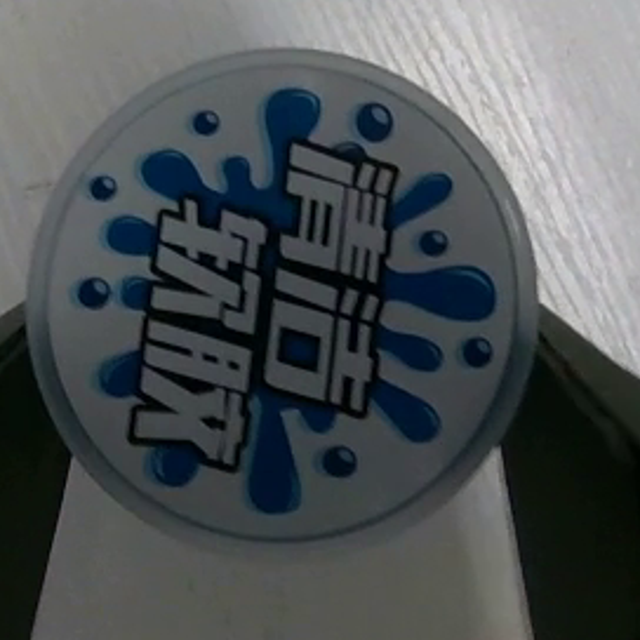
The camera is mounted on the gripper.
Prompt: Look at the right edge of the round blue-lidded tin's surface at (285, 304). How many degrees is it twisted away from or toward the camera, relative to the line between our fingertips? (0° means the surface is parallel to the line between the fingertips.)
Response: 1 degree toward

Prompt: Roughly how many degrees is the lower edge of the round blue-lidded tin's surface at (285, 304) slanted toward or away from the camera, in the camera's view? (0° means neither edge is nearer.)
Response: 2 degrees away

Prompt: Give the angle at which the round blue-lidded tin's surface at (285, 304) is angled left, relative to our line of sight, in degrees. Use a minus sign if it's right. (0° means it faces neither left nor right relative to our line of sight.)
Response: 3

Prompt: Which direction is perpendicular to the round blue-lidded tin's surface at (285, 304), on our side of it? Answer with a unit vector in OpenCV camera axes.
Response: x=-0.02, y=0.05, z=-1.00

